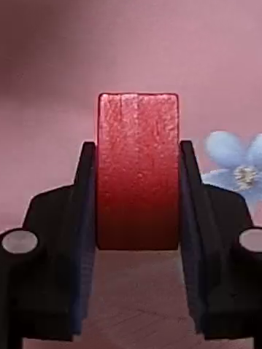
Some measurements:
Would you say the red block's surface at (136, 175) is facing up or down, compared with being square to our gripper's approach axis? up
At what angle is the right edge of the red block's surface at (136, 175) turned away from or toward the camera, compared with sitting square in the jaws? 1° toward
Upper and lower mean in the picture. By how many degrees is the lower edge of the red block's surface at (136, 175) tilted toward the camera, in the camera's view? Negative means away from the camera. -1
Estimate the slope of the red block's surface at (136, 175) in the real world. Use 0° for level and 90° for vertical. 11°
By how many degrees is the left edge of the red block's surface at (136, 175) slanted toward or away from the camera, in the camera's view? 0°
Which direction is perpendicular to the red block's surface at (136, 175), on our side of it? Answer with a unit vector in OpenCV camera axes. (-0.02, 0.01, -1.00)
